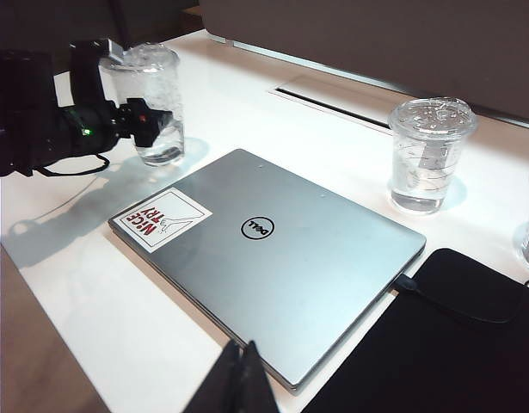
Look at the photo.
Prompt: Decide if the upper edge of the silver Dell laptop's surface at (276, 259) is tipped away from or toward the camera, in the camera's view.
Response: away

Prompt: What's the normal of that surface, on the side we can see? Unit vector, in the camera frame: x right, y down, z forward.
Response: [-0.09, -0.77, -0.63]

